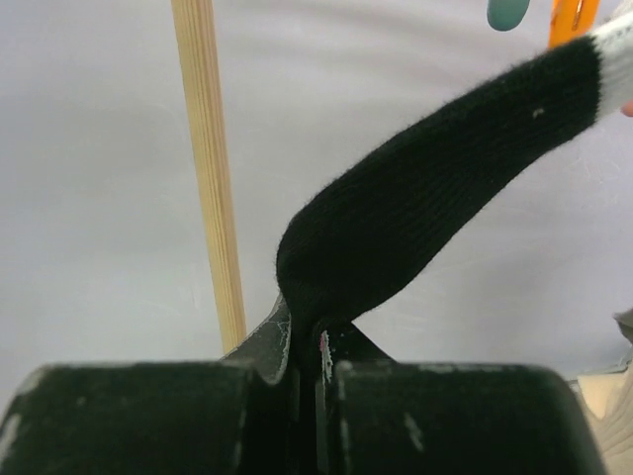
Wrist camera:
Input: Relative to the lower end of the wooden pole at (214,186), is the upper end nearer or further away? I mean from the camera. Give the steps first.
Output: Ends: upper (190,0); lower (236,350)
Axis, lower to upper (right, down, forward): (0.01, -0.87, -0.50)
Result: Nearer.
